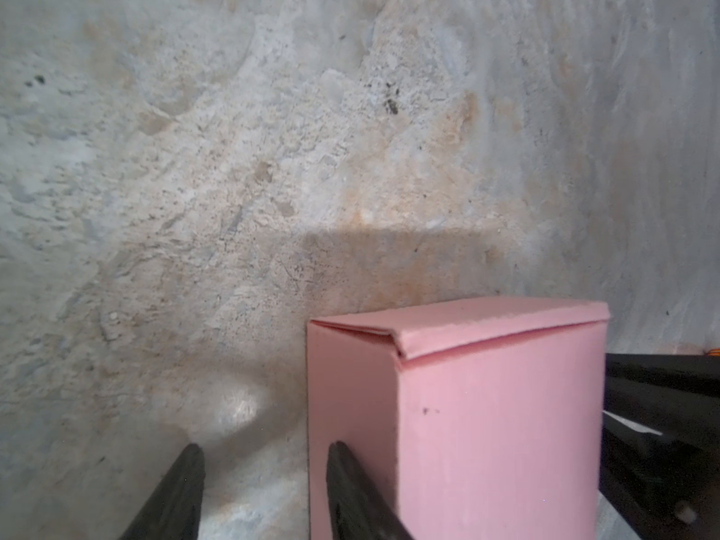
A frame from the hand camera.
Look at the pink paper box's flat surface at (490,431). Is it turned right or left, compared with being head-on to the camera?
right
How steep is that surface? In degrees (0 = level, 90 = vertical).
2 degrees
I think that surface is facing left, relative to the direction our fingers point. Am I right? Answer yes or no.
no
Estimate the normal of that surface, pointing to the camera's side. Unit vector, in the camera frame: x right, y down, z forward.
[0.67, 0.04, -0.74]
